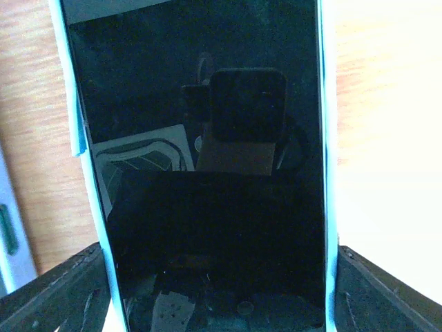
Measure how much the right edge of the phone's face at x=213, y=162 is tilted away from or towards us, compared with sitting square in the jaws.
towards by 2 degrees

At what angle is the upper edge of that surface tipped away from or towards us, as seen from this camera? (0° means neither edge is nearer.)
towards by 8 degrees

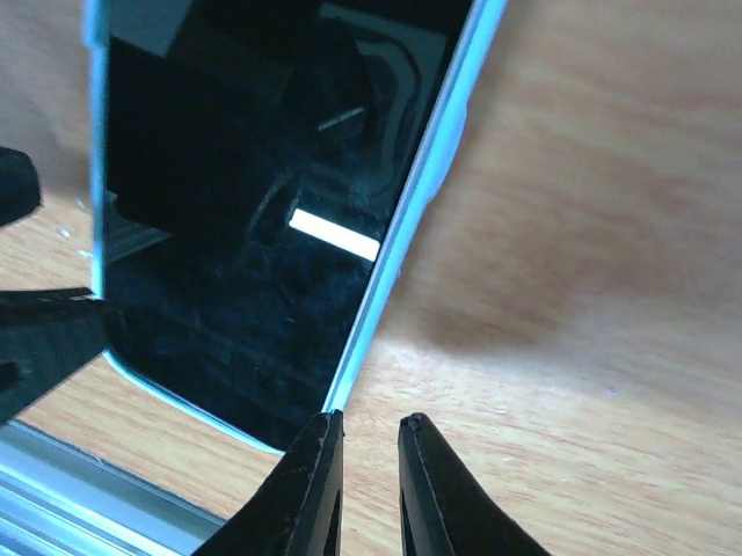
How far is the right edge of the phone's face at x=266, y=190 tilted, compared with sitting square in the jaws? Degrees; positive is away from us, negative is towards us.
-16

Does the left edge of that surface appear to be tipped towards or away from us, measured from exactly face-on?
away

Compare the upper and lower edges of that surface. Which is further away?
lower

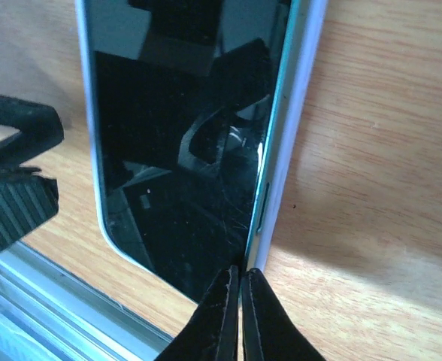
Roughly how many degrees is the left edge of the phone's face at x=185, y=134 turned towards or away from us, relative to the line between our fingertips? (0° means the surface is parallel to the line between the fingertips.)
away by 28 degrees

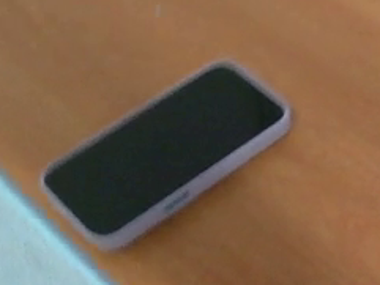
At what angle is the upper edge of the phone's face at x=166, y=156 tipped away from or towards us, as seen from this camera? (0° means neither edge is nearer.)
away by 44 degrees

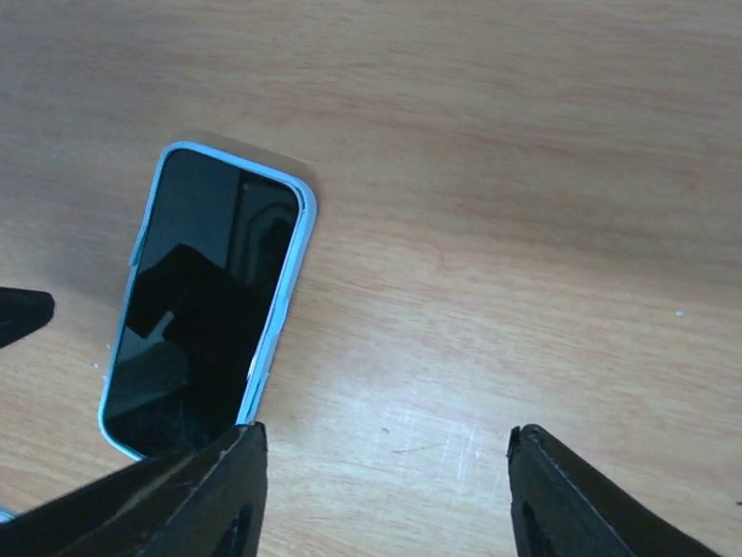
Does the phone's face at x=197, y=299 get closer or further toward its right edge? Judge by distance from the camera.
closer

